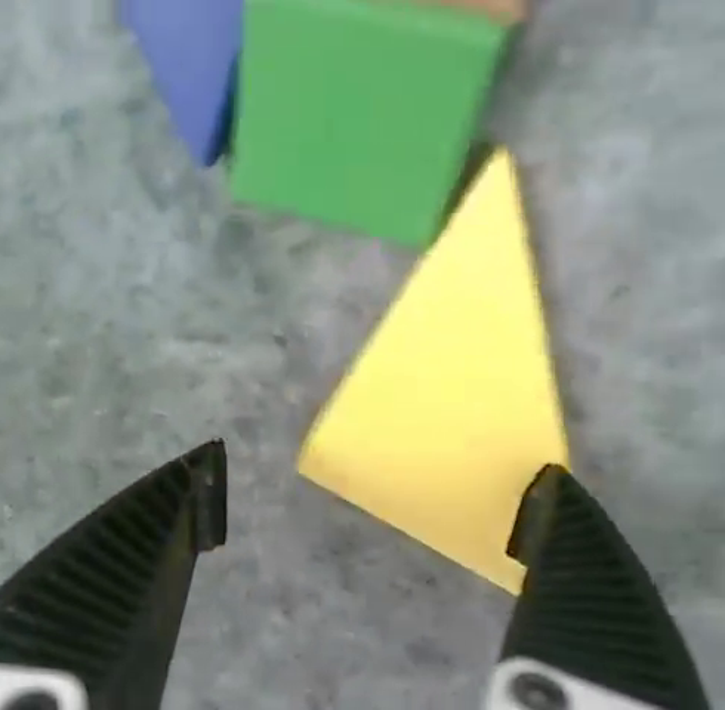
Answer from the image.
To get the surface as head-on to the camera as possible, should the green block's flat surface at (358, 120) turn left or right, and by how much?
Turn it 6° right.
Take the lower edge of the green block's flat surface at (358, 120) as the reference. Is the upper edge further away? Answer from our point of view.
No.
